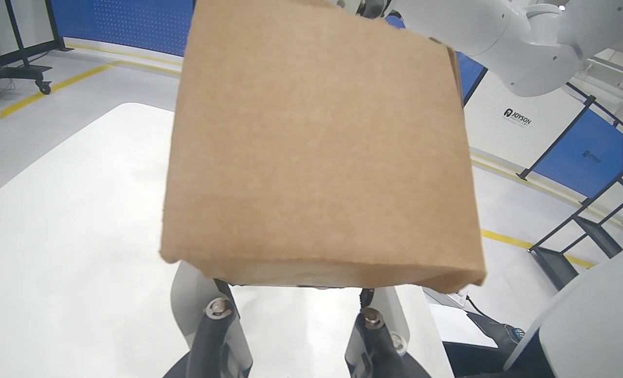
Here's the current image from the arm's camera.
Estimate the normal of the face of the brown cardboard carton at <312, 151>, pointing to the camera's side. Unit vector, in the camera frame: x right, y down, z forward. (0.17, -0.42, -0.89)
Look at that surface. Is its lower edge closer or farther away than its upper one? Closer
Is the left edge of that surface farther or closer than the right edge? Closer
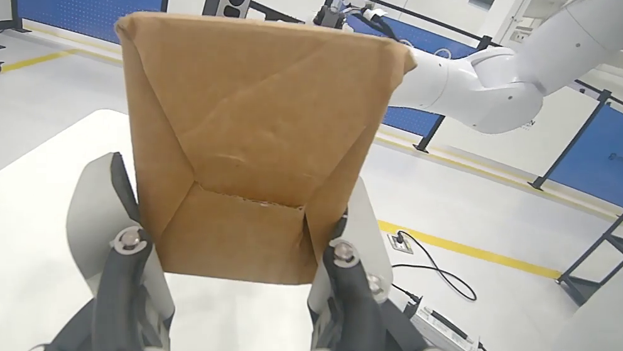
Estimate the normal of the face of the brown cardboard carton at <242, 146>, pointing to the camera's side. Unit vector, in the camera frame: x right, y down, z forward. (0.19, 0.48, -0.86)
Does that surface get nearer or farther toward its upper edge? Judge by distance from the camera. Nearer
